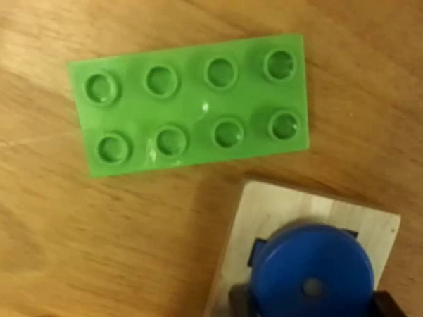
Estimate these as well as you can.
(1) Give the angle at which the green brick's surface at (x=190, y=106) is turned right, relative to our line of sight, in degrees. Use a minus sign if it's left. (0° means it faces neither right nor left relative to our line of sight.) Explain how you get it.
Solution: Normal (right, down, forward): x=0.06, y=0.18, z=-0.98
Result: 1
